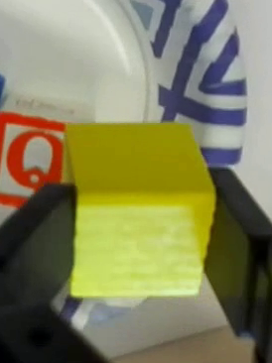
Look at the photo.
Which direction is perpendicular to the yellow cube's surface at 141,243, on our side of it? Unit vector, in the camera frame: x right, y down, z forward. [0.21, 0.54, -0.81]
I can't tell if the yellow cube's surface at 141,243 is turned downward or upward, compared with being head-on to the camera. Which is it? down
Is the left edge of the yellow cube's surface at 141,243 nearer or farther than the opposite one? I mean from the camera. nearer
